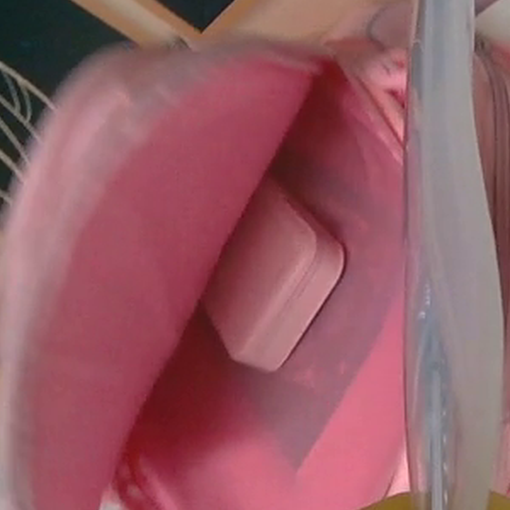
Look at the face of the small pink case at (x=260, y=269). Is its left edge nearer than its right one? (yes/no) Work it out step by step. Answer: Normal (right, down, forward): (-0.65, -0.16, -0.74)
Result: No.
